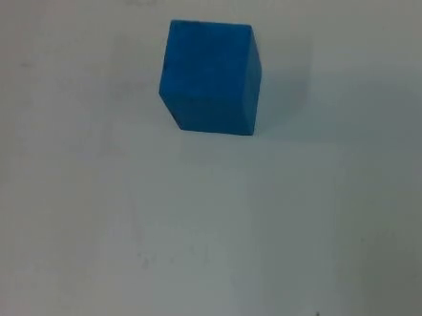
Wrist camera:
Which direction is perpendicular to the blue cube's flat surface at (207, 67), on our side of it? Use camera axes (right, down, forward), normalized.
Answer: x=-0.15, y=-0.34, z=-0.93
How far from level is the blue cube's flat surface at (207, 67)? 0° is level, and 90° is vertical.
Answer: 5 degrees
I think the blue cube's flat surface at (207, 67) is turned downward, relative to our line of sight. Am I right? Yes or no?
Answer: no
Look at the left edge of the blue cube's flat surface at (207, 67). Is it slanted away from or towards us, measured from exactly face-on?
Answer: away from us
